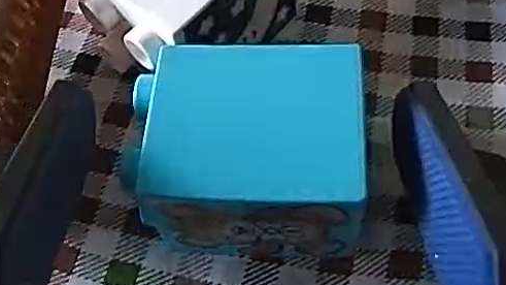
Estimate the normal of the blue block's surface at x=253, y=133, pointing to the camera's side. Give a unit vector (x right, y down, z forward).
(-0.06, -0.41, -0.91)
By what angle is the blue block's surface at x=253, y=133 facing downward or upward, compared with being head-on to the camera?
25 degrees up
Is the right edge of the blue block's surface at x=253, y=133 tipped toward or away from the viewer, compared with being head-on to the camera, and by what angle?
4 degrees toward
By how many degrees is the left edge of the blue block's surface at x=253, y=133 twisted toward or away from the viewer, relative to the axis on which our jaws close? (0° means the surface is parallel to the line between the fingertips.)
5 degrees away
